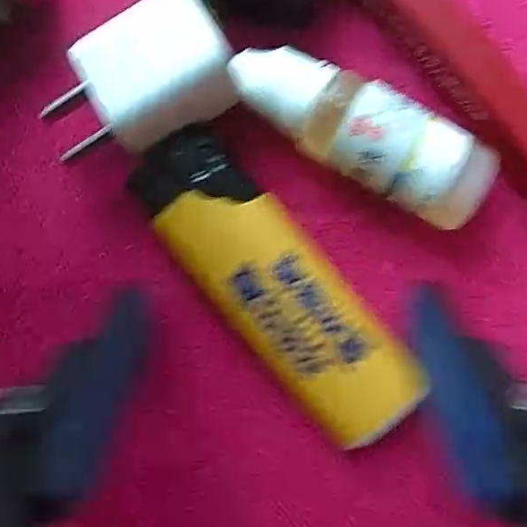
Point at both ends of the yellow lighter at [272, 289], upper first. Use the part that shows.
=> [155, 144] and [394, 429]
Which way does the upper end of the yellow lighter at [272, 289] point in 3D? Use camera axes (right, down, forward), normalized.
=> (-0.64, -0.77, 0.02)
